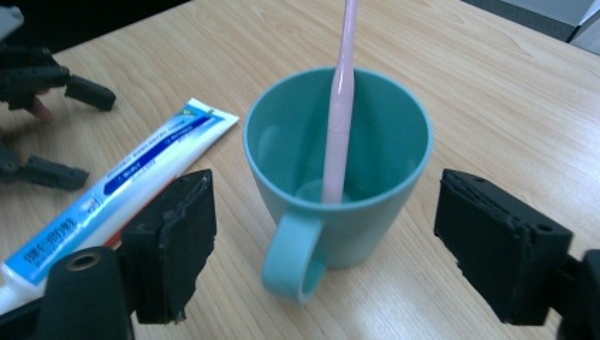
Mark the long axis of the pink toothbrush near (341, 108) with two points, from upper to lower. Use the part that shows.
(352, 0) and (330, 204)
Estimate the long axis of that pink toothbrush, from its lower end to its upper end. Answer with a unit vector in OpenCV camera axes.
x=0.09, y=-0.98, z=-0.16
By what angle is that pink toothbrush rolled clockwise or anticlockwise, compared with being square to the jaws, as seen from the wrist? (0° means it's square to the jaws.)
5° clockwise
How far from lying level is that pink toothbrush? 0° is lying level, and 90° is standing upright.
44°
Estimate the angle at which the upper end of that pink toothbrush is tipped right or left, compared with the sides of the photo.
6° right
